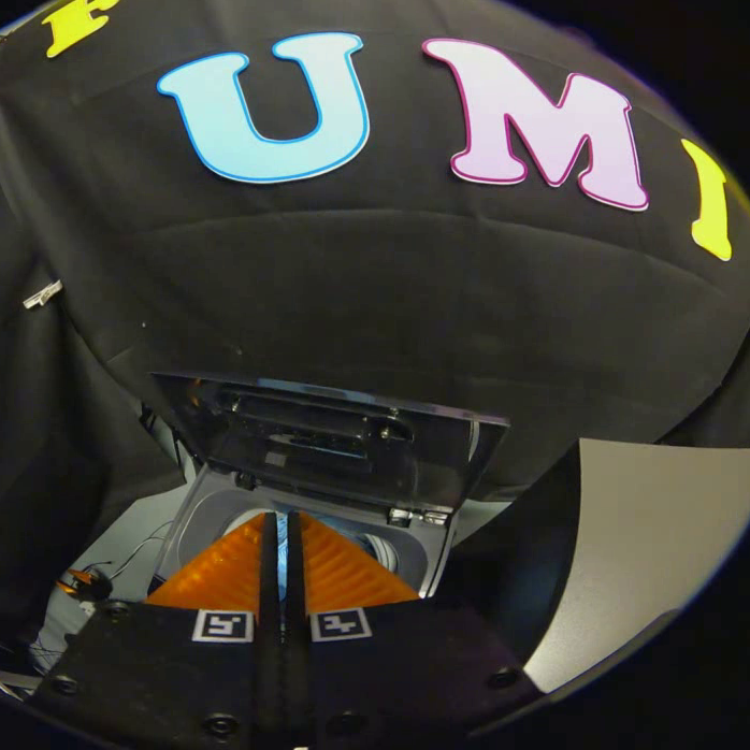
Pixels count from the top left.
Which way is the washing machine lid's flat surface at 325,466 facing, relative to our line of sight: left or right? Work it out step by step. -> Normal (right, down, forward): (-0.19, 0.69, -0.70)
Result: Left
